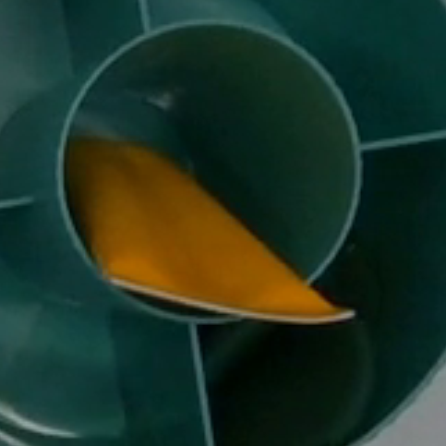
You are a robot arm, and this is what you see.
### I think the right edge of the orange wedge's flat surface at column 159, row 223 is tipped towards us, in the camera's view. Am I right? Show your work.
Normal (right, down, forward): (0.18, -0.88, -0.44)
Result: no

